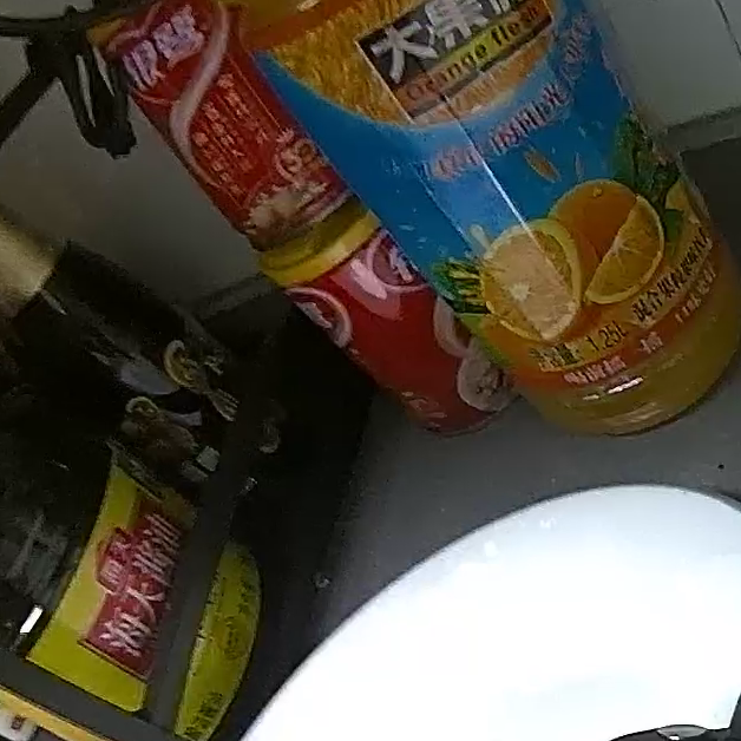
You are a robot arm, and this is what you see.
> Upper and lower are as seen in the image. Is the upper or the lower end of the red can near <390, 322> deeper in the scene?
lower
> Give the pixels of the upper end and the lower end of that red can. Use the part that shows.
<297, 218> and <487, 425>
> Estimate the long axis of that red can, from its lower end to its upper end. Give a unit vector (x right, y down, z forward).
(-0.63, -0.60, -0.50)
